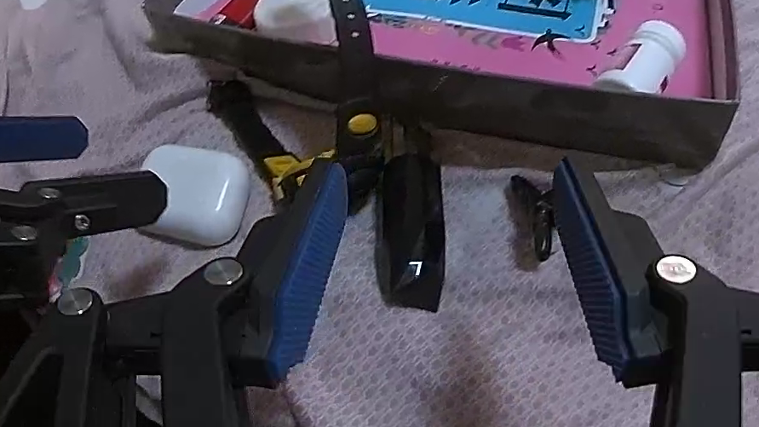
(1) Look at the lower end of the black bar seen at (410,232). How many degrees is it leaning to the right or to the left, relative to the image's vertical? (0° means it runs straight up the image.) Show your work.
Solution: Ends: lower (410,312); upper (411,152)
Result: 0°.
